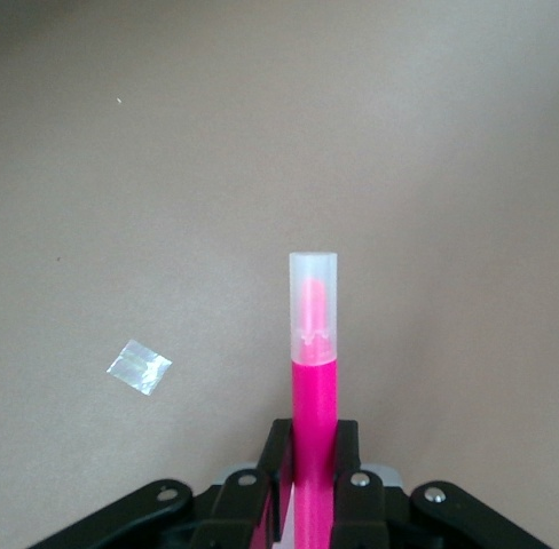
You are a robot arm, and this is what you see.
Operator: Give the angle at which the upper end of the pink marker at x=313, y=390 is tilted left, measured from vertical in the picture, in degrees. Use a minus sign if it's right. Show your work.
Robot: Ends: upper x=314, y=253; lower x=312, y=548
Result: -1
